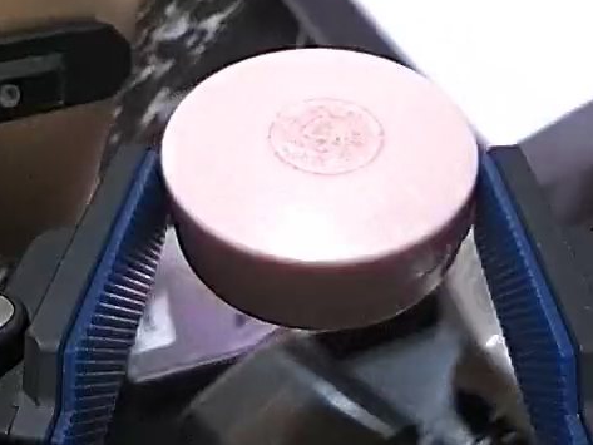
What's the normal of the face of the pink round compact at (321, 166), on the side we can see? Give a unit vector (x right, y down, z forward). x=-0.02, y=-0.57, z=-0.82
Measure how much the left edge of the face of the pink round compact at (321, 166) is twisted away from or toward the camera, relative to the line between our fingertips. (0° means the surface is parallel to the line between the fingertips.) 0°
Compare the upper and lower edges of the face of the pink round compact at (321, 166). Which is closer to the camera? lower
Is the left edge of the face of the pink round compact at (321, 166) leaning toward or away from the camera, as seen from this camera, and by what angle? 0°
